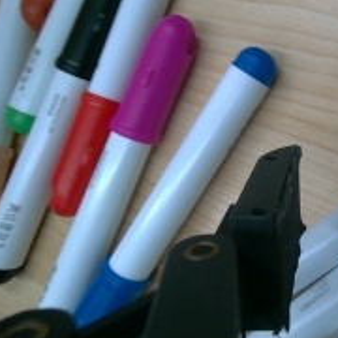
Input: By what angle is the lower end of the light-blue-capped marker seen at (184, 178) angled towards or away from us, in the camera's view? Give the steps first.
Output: Ends: lower (90, 330); upper (264, 50)
Axis, upper to lower (right, down, forward): [-0.46, 0.82, 0.34]
Result: away from us by 22°
